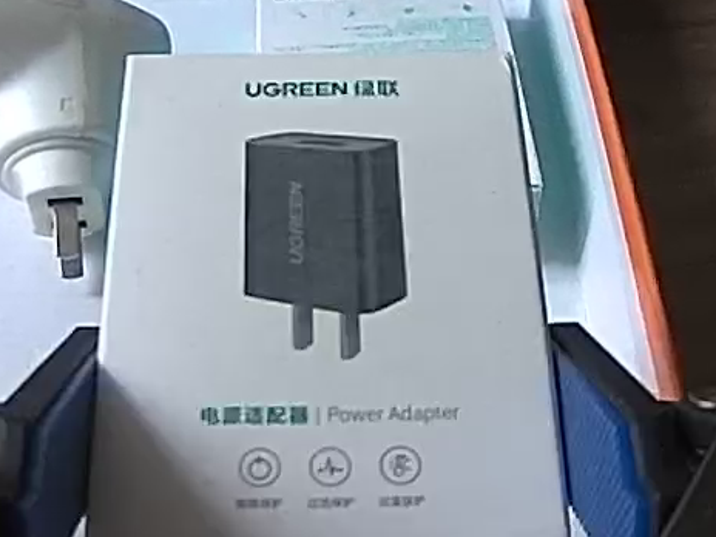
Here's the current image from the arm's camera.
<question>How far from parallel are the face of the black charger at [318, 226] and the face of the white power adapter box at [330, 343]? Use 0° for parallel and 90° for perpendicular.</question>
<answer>0 deg</answer>
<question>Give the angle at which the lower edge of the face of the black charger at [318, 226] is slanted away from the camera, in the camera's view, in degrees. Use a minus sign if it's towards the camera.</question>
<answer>-31</answer>
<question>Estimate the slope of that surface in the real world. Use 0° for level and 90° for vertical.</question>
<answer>9 deg</answer>
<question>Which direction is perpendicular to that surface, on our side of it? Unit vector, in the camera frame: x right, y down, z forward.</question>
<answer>[0.01, -0.48, -0.88]</answer>
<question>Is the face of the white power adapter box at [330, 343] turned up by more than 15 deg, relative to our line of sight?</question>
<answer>yep</answer>
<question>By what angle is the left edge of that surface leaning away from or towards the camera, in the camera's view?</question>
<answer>0 deg</answer>
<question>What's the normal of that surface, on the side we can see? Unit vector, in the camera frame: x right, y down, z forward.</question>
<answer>[0.01, -0.48, -0.88]</answer>
